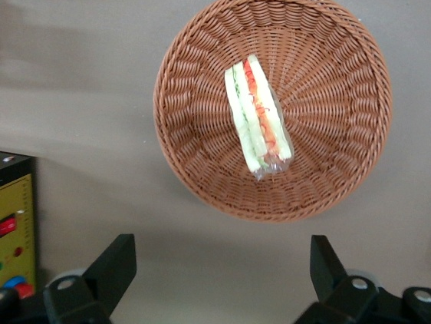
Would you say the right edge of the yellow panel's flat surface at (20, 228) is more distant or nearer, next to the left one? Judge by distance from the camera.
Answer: More distant
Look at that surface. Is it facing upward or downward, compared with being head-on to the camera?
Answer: Down
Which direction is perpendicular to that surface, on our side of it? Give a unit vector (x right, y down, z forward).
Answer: [0.98, 0.15, -0.11]
